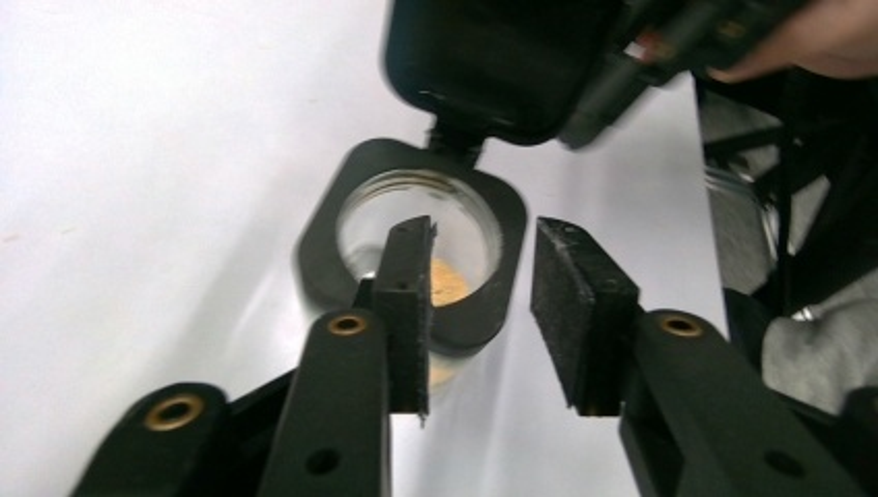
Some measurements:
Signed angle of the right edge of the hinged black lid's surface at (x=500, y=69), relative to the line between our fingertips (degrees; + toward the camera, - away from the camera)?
16
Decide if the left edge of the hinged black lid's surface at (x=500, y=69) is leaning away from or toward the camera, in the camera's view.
away from the camera
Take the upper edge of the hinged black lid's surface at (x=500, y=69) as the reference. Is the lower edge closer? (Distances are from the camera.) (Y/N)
N
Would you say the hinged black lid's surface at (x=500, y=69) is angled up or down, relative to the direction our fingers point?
down
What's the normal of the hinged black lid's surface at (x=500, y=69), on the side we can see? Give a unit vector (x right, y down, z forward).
(-0.28, 0.70, -0.66)
